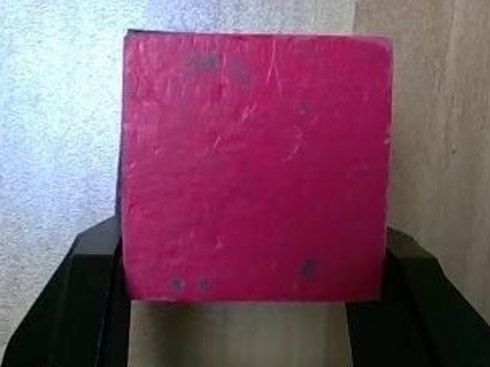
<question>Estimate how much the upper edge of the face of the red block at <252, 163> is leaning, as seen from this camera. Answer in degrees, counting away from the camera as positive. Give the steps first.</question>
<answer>Normal (right, down, forward): (0.10, 0.07, -0.99)
Result: -2</answer>
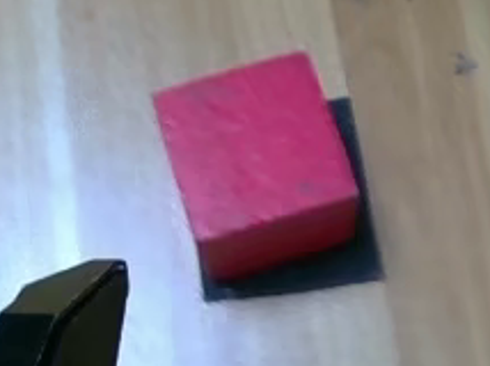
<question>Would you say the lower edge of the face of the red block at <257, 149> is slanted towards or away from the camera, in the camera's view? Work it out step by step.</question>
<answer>Normal (right, down, forward): (-0.04, -0.31, -0.95)
Result: towards</answer>
